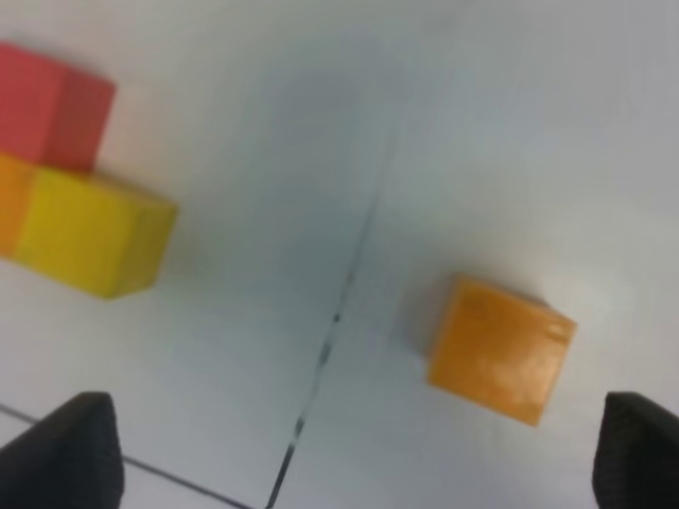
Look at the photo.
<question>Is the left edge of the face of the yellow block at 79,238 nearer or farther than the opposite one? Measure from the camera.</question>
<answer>farther</answer>
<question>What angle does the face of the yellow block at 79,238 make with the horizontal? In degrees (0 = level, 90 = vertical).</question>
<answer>5°</answer>
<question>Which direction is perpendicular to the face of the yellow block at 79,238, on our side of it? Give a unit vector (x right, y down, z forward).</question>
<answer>x=-0.07, y=0.05, z=-1.00</answer>
